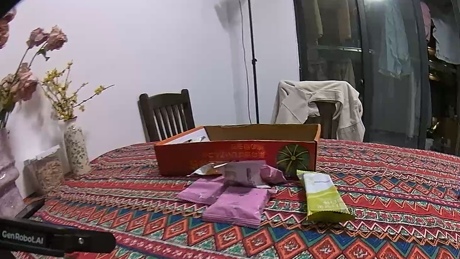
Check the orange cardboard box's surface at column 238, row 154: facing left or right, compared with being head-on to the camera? Left.
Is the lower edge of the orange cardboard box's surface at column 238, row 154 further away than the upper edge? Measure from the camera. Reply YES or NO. YES
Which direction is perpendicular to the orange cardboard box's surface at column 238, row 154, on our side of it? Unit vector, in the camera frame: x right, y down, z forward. (-0.37, 0.20, -0.91)
